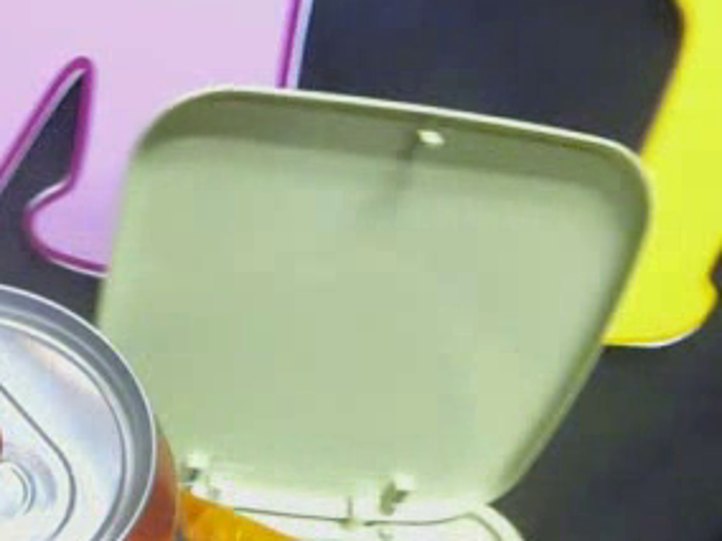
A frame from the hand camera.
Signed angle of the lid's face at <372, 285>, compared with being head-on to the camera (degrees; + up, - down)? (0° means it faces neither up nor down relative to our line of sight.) -29
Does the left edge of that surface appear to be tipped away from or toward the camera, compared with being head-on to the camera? Toward
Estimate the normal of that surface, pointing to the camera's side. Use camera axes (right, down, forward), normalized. x=0.13, y=0.46, z=-0.88
